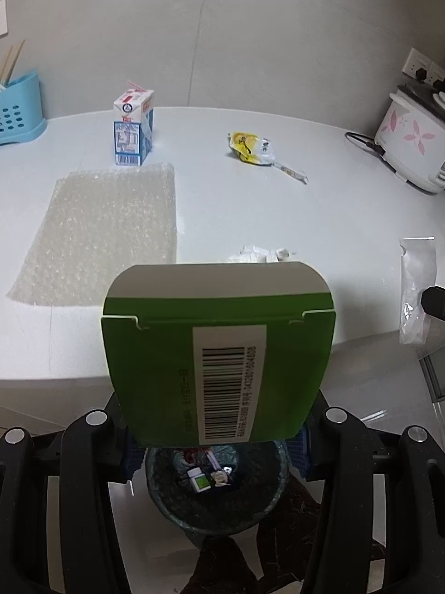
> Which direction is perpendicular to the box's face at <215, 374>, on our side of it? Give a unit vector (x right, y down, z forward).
x=0.07, y=0.46, z=-0.89
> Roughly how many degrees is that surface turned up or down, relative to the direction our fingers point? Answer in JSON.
{"direction": "down", "degrees": 12}
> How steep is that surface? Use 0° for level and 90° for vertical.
57°
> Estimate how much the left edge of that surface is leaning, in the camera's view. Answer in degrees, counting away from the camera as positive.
-4
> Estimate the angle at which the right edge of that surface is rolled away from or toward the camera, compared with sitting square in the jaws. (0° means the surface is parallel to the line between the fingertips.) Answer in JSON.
{"direction": "away", "degrees": 2}
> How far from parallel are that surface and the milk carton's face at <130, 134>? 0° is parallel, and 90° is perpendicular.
32°
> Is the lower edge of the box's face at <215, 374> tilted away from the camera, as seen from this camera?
yes
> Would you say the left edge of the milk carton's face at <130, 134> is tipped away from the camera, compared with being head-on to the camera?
yes
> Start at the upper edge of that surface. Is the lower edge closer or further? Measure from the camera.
further
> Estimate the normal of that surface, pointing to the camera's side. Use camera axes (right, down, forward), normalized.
x=-0.07, y=0.85, z=-0.53
